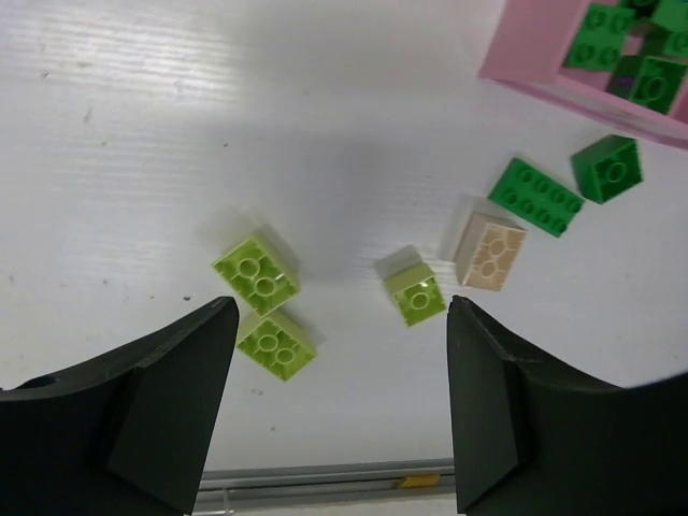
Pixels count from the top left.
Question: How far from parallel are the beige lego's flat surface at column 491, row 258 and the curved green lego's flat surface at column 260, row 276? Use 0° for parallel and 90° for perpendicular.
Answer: 6 degrees

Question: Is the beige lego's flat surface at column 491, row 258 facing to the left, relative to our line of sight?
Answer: nope

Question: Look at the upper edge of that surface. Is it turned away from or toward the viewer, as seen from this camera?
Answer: toward

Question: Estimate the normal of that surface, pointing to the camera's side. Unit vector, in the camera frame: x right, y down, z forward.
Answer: [0.14, 0.40, -0.91]

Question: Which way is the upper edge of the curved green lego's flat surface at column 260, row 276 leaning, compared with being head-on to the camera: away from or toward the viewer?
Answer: toward

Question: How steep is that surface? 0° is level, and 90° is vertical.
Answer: 6 degrees

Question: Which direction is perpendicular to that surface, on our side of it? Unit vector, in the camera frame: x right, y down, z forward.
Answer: [0.20, 0.32, -0.93]

